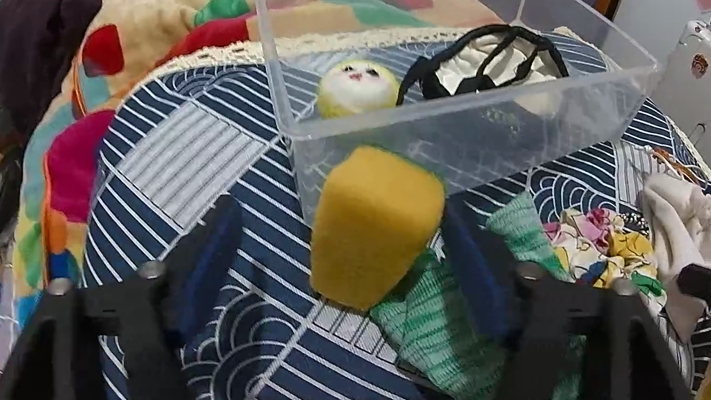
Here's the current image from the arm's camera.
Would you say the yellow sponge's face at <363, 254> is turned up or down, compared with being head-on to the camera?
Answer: Down.
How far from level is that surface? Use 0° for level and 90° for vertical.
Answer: 76 degrees.
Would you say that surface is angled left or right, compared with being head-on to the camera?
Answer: Left.
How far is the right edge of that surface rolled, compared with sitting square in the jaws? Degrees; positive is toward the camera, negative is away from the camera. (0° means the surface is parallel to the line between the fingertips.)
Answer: 17
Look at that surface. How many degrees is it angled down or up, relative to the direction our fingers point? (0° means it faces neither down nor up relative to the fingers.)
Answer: Down by 12 degrees.
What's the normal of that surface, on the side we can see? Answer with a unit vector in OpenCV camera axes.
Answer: x=-0.25, y=0.64, z=-0.72
